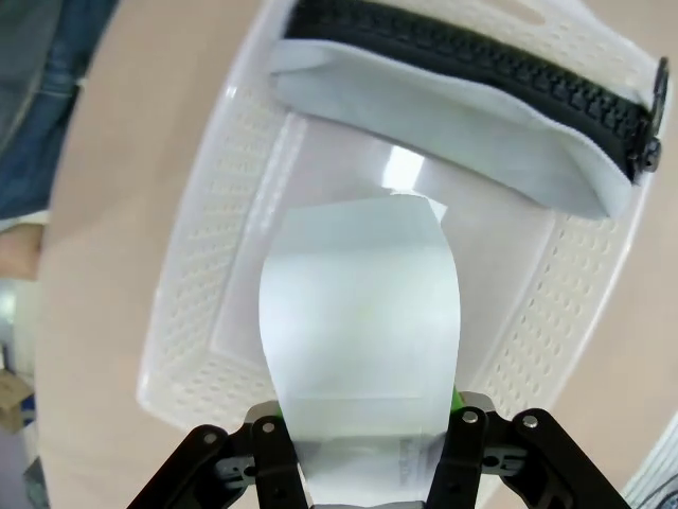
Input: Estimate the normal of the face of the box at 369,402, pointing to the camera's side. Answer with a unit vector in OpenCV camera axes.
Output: [-0.07, 0.36, -0.93]
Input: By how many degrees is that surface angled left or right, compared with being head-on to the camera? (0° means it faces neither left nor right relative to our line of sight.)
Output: 0°.
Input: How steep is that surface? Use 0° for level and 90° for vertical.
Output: 14°.
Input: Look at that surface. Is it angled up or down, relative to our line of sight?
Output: Down.
